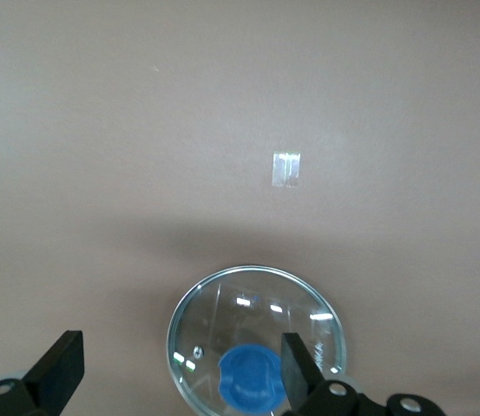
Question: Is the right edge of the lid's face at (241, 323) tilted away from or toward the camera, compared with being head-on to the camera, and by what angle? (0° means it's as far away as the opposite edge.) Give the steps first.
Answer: Normal (right, down, forward): x=-0.03, y=0.05, z=-1.00
Result: Toward by 2 deg.

